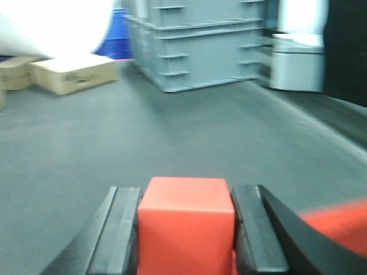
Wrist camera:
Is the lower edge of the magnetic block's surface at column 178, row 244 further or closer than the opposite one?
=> Further.
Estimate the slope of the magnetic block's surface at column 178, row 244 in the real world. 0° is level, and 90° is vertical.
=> 73 degrees.
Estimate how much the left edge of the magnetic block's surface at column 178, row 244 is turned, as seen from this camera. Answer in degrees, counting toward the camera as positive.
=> -3
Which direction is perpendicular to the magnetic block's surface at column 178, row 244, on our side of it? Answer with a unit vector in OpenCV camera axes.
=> [-0.03, 0.22, -0.97]
